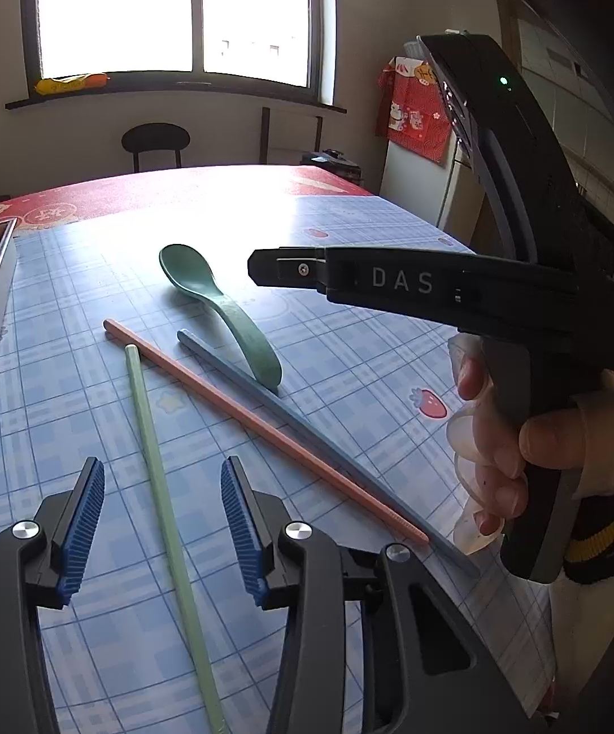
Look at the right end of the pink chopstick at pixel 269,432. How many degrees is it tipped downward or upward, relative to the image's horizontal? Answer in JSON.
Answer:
{"direction": "down", "degrees": 35}
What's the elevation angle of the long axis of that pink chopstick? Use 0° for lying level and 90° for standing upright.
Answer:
0°
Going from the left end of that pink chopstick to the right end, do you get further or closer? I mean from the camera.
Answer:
closer
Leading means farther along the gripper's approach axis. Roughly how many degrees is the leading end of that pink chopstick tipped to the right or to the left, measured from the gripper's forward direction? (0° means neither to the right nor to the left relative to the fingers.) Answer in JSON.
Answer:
{"direction": "left", "degrees": 49}
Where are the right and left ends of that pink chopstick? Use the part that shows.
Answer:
428,544 and 103,321
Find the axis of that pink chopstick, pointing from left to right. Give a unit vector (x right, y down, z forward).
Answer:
(0.85, 0.49, -0.18)
